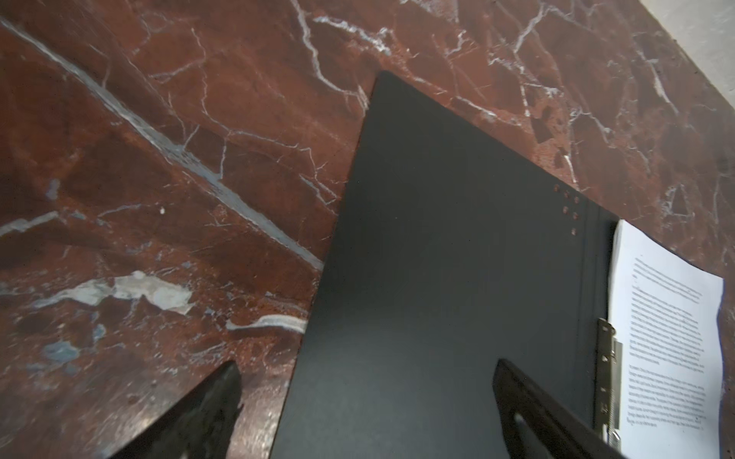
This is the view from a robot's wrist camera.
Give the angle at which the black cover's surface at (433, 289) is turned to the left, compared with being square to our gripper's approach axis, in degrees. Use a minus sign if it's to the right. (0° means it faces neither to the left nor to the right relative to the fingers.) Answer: -25
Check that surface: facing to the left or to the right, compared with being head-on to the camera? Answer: to the right
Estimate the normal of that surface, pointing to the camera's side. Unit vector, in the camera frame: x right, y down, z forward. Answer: [0.37, -0.12, -0.92]
